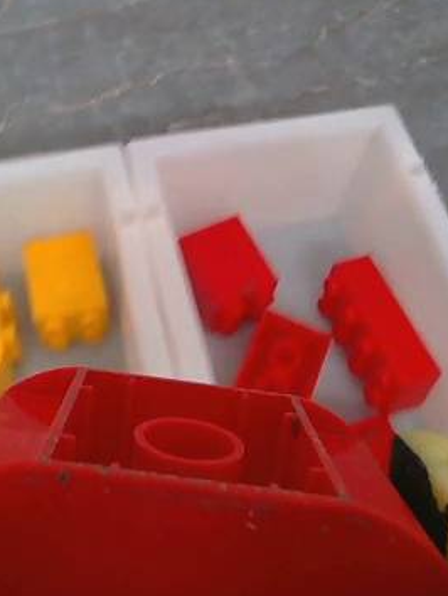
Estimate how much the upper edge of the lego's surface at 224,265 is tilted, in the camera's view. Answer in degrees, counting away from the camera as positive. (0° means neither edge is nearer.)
26
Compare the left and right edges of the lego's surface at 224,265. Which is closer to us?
left
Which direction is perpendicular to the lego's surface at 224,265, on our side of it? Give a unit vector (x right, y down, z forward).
x=0.15, y=-0.38, z=-0.91
